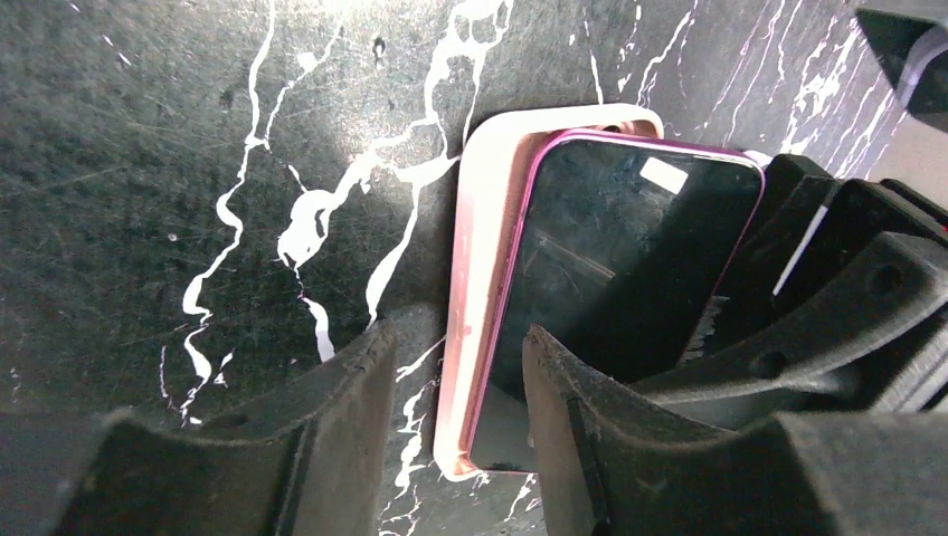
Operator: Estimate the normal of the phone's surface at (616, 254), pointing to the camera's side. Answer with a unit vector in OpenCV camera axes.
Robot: (0.13, 0.48, -0.87)
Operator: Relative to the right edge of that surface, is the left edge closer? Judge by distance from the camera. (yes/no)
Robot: Yes.
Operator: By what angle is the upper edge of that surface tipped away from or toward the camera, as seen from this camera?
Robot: 30° toward.
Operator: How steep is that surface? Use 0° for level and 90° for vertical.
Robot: 28°.
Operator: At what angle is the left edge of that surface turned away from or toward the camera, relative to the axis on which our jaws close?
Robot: 6° toward.
